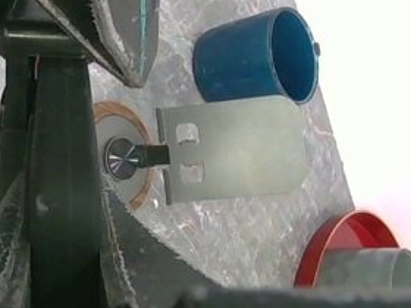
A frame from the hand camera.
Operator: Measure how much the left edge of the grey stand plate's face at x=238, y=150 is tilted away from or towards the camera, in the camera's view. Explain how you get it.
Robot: Normal (right, down, forward): (-0.01, 0.01, -1.00)
Result: 3° towards
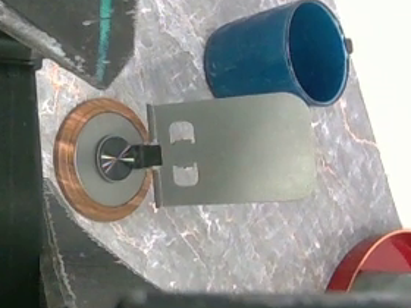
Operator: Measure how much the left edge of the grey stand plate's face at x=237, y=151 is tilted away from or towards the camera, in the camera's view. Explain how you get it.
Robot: Normal (right, down, forward): (-0.08, -0.01, -1.00)
Result: 2° away
